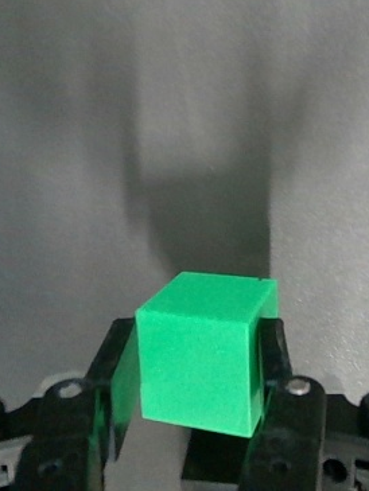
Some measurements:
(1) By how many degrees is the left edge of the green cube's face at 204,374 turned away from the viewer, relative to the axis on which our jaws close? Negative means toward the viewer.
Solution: 15
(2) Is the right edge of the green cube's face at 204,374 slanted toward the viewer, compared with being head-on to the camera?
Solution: Yes
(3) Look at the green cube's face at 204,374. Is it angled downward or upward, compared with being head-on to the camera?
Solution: Down
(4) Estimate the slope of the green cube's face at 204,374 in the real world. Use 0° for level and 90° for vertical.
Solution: 16°
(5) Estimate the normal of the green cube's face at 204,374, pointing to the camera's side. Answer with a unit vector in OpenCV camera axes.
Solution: [-0.35, 0.21, -0.91]
